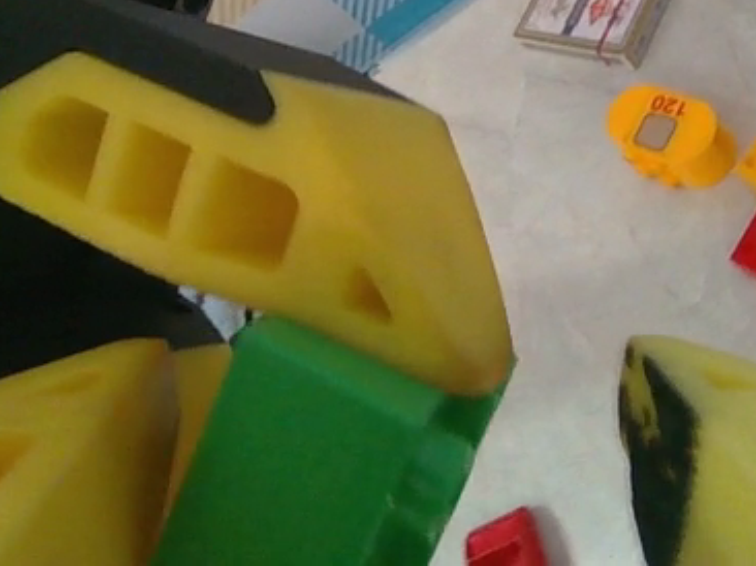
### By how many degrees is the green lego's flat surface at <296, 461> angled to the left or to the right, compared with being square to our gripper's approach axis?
left by 19°

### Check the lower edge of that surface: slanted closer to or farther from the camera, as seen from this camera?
farther

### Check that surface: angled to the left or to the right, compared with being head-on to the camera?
left

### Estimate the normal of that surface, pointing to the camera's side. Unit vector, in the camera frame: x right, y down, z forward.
[-0.31, 0.17, -0.94]

